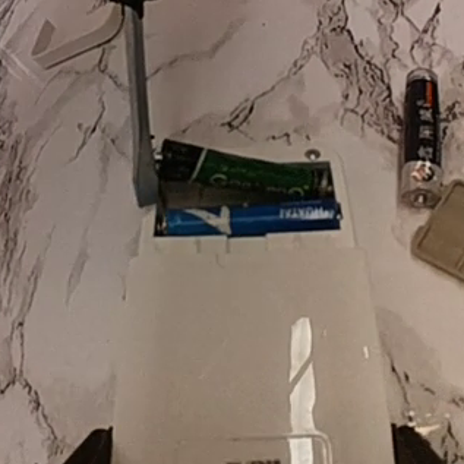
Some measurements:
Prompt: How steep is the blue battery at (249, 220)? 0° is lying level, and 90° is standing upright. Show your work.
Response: Ends: right (340, 214); left (158, 224)
Axis, left to right (right, down, forward): x=1.00, y=-0.05, z=-0.05
Up: x=-0.41, y=-0.43, z=-0.80
Result: 20°

